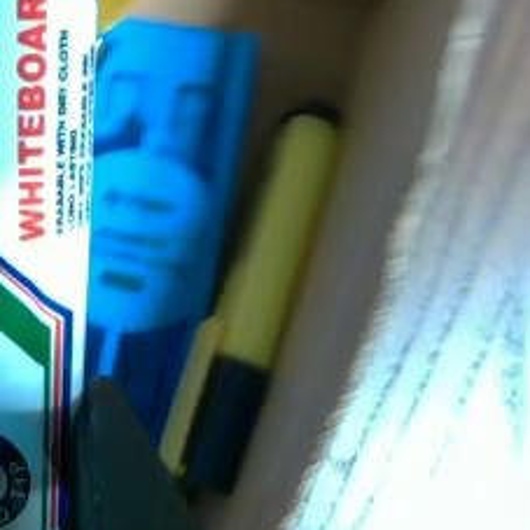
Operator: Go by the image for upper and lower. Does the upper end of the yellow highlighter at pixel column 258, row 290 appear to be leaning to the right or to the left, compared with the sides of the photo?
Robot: to the right
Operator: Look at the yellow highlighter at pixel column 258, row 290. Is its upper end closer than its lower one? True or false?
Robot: false
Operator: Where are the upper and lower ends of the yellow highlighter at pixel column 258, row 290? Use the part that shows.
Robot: column 325, row 105 and column 188, row 480
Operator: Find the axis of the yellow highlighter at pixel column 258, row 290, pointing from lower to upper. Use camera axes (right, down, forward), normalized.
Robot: (0.33, -0.90, 0.27)
